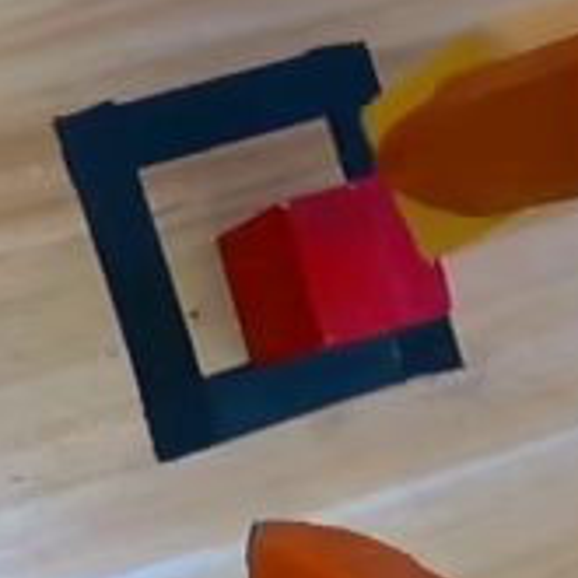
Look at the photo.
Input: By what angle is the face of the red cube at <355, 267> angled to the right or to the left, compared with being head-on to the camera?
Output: to the right by 31°
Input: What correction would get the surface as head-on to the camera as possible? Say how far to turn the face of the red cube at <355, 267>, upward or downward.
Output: turn it downward by 9°
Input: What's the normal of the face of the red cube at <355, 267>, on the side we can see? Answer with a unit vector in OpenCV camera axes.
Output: (0.48, -0.12, -0.87)
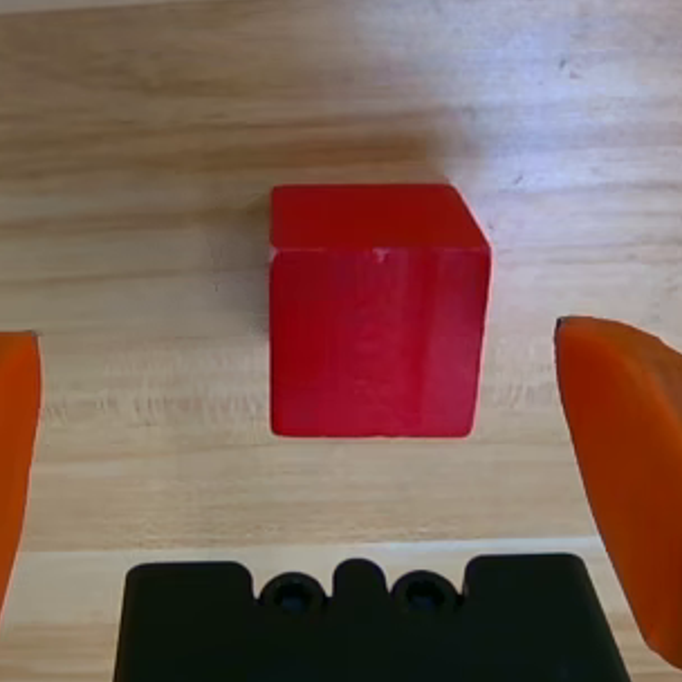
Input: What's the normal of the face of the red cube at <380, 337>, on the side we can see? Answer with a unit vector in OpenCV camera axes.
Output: (0.07, 0.46, -0.88)
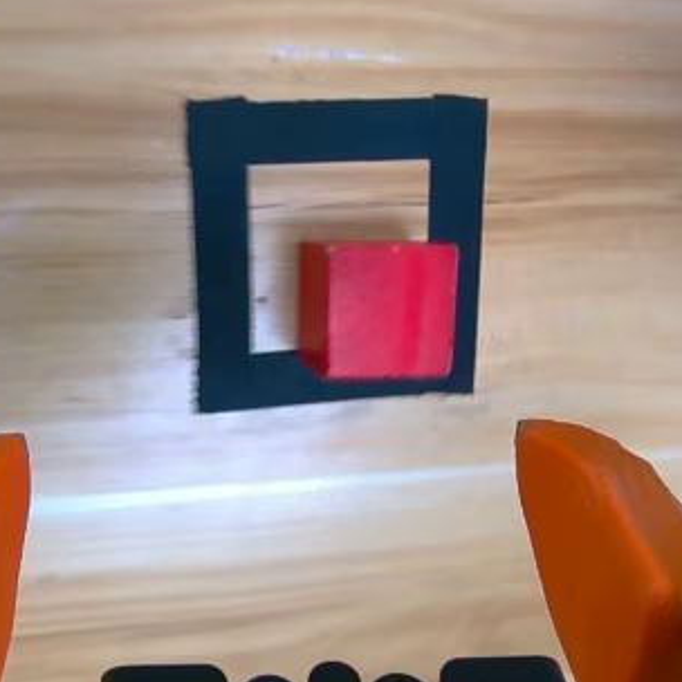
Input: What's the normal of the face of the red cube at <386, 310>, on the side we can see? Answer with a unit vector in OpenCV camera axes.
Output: (0.28, 0.21, -0.94)
